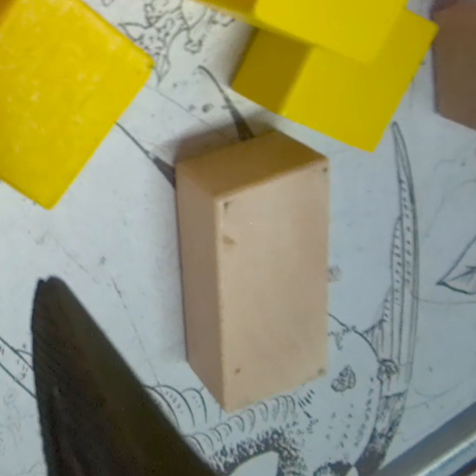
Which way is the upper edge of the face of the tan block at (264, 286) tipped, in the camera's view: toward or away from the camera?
toward
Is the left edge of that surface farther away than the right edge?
no
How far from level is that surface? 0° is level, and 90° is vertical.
0°
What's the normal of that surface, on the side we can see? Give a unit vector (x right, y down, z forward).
[0.61, 0.51, -0.60]
